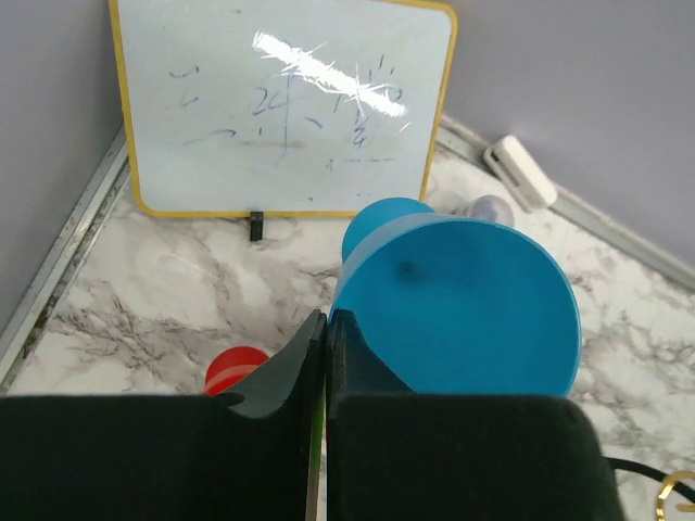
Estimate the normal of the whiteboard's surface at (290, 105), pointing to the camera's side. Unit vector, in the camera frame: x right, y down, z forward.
x=0.26, y=0.47, z=-0.84
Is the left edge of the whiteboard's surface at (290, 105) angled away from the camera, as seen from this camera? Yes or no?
No.
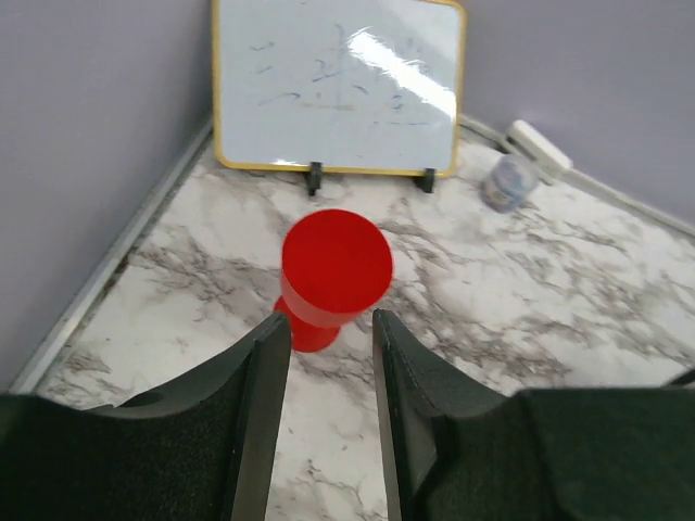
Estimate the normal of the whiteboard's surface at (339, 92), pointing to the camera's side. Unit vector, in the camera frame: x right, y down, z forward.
x=0.27, y=0.15, z=-0.95
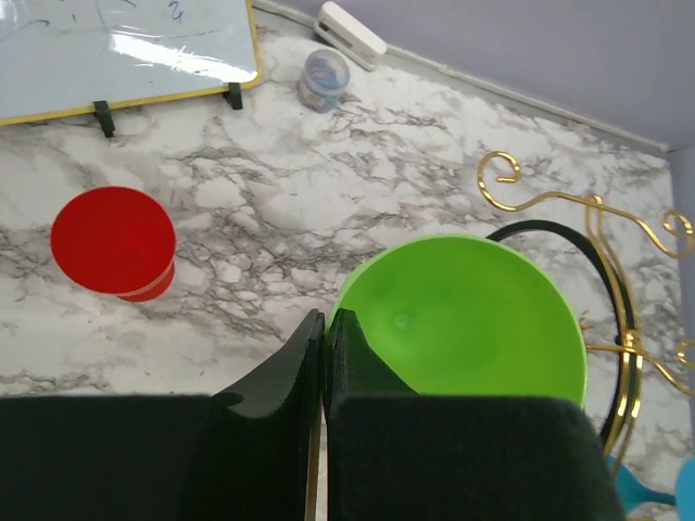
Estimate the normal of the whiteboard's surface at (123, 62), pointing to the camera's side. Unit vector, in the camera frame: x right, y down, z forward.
x=0.49, y=0.35, z=-0.80
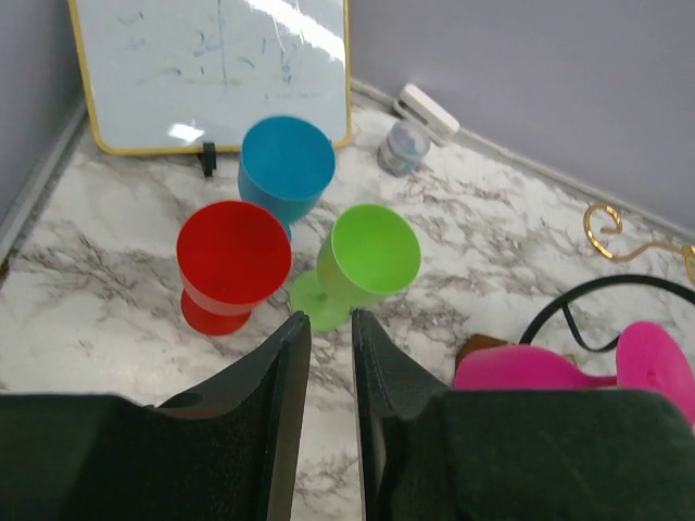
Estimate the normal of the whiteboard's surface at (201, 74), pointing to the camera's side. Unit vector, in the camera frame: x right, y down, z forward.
x=0.45, y=0.21, z=-0.87
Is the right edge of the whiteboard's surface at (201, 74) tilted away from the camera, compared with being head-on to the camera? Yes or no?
Yes.
